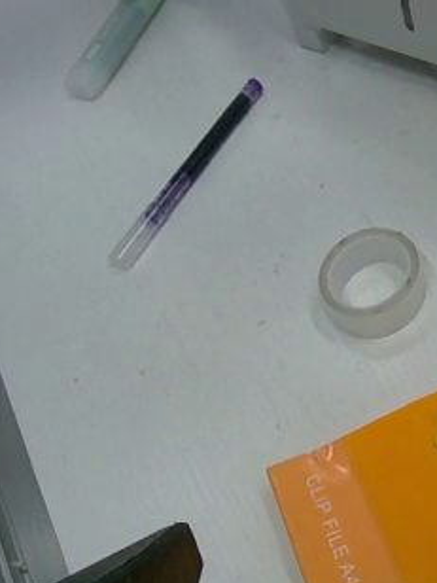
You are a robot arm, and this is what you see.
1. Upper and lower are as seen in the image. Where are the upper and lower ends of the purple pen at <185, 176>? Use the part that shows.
<259, 83> and <114, 268>
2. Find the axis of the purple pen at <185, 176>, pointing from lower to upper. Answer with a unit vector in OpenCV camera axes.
(0.56, -0.77, 0.29)
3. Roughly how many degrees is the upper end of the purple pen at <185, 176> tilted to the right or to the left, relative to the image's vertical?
To the right by 38 degrees
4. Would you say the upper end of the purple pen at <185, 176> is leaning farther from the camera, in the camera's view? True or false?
True
